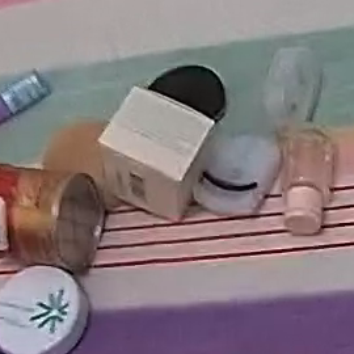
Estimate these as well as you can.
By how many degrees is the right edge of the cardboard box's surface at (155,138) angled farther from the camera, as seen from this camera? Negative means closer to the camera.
0
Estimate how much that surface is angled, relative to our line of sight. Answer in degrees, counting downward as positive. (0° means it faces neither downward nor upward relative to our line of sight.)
-31
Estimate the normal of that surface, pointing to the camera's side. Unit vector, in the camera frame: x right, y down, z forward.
[0.01, -0.47, -0.88]
